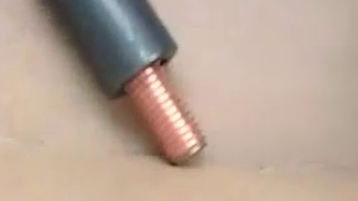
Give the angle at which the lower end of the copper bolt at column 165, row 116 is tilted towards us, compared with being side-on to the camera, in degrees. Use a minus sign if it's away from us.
-5
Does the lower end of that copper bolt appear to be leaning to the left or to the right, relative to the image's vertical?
right
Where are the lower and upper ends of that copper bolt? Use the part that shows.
column 194, row 158 and column 136, row 73
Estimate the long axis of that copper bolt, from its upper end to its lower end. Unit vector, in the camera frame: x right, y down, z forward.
[0.57, 0.82, 0.08]
